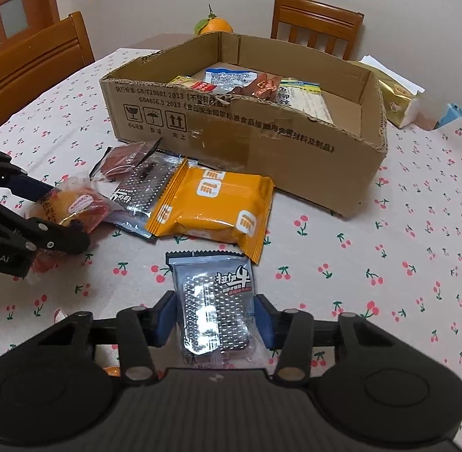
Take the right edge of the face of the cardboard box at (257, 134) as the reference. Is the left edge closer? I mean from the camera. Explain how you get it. Normal (right, down, forward): [-0.40, 0.73, -0.55]
Result: nope
